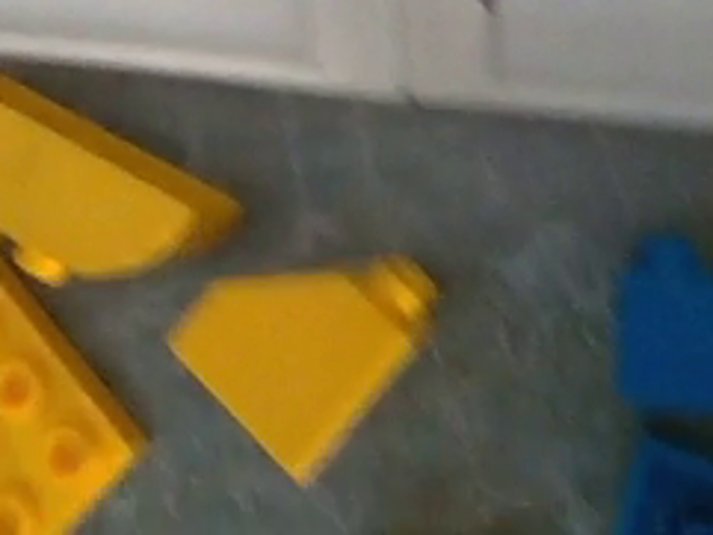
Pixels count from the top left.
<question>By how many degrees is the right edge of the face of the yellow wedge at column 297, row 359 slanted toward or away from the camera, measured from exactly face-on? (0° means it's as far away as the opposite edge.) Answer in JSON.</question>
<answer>{"direction": "toward", "degrees": 15}</answer>
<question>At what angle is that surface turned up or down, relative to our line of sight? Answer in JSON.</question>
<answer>{"direction": "down", "degrees": 8}</answer>
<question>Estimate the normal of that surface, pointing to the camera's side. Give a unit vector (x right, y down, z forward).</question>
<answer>(-0.22, 0.07, -0.97)</answer>
